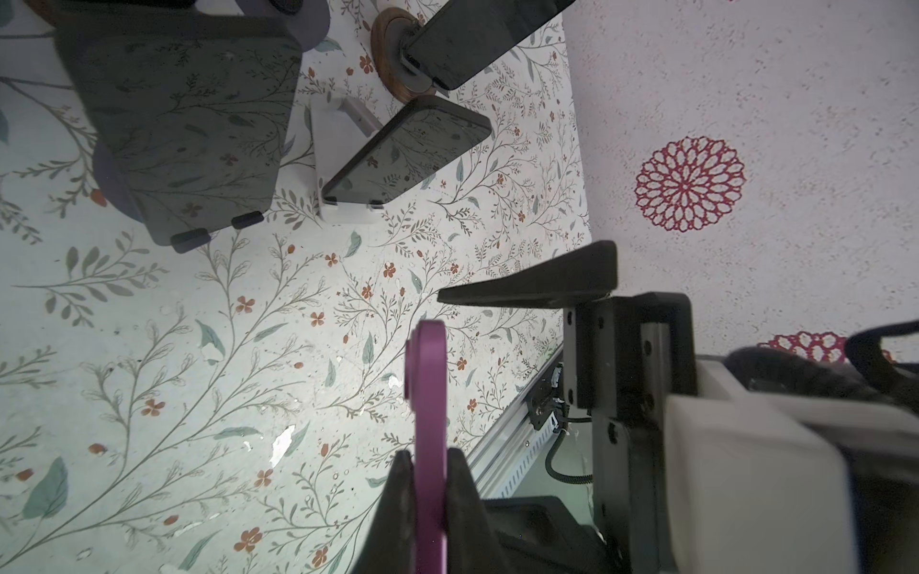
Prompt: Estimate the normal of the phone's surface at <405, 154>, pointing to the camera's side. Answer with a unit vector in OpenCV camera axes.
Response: (0.19, 0.98, -0.03)

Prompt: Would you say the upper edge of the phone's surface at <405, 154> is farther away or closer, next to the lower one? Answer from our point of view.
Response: Closer.

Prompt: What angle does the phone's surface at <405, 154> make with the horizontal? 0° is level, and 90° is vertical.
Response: 79°.

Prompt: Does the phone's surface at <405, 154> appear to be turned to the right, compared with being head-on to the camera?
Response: Yes.

